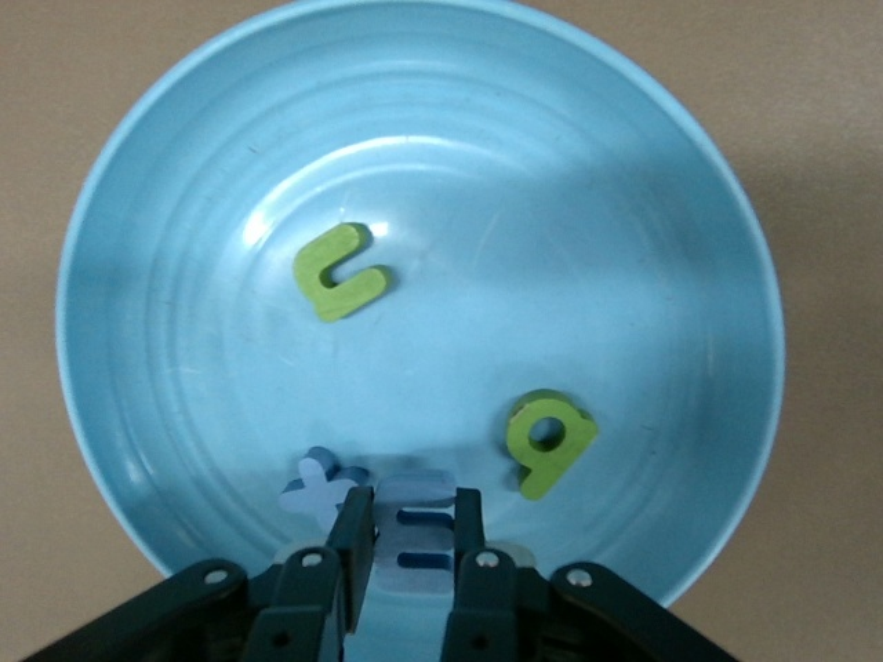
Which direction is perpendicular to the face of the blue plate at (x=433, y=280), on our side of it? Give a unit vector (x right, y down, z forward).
[-0.10, 0.25, -0.96]
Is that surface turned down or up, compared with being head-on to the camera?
down
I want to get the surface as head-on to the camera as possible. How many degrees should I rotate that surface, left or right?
turn it right by 7°
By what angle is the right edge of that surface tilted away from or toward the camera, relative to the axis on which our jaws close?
toward by 6°
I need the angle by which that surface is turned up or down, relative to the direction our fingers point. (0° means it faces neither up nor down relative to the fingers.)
down by 10°
